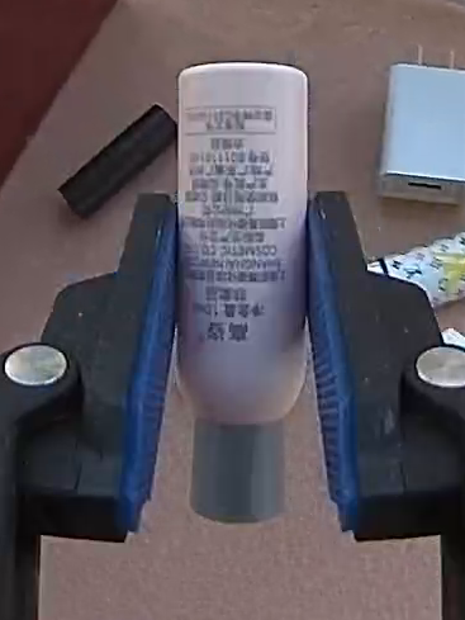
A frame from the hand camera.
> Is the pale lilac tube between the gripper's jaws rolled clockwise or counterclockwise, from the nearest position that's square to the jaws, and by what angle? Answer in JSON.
{"direction": "CCW", "degrees": 1}
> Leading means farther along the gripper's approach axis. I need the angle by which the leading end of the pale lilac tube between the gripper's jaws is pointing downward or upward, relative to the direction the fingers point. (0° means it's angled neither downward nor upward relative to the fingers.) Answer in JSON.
{"direction": "up", "degrees": 64}
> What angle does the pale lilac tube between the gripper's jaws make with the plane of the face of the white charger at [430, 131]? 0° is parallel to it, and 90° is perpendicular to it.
23°
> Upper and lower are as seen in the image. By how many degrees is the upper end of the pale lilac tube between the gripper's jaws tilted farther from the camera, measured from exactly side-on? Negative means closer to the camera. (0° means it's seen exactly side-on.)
-10
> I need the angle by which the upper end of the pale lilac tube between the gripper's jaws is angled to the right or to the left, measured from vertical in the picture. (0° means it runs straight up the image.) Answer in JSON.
{"direction": "left", "degrees": 1}
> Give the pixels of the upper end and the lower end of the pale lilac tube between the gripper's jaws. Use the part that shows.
[235, 61] and [242, 523]
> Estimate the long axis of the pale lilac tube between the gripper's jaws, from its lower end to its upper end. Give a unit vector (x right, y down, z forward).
(-0.01, -0.98, -0.18)
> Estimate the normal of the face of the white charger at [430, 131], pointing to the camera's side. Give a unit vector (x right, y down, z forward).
(-0.07, -0.21, -0.97)
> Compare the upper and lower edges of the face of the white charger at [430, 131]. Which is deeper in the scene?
The upper edge
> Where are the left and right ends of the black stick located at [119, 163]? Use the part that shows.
[65, 208] and [173, 117]
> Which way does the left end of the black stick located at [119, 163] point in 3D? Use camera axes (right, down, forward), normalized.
(-0.71, 0.69, -0.13)
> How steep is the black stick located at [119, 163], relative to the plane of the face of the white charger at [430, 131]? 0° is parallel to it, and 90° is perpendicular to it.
2°
